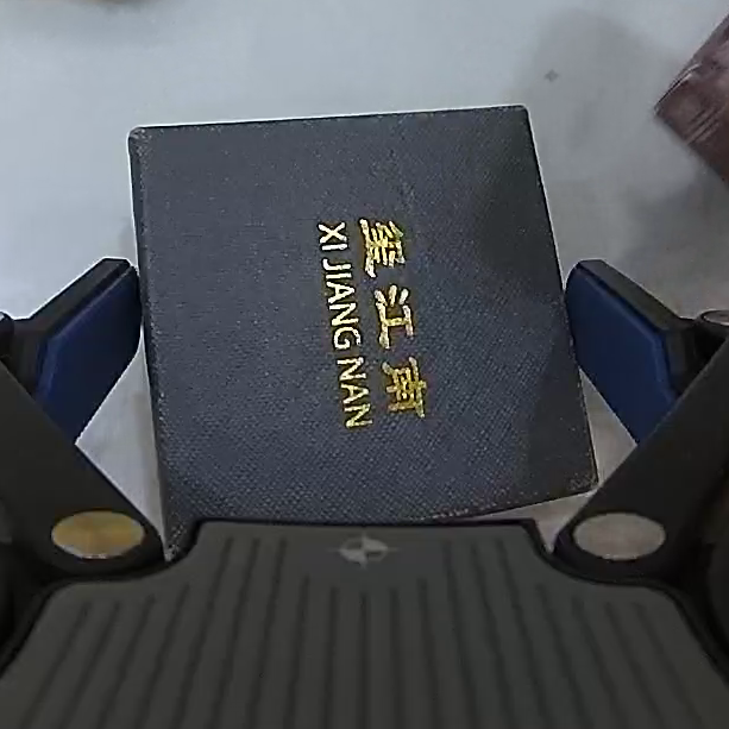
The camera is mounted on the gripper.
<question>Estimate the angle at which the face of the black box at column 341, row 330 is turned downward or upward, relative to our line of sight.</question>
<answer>9° up.</answer>
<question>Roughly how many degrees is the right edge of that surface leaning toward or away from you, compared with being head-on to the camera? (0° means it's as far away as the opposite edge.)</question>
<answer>7° away.</answer>
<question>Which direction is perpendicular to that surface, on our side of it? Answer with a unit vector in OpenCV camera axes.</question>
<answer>x=0.15, y=-0.11, z=-0.98</answer>
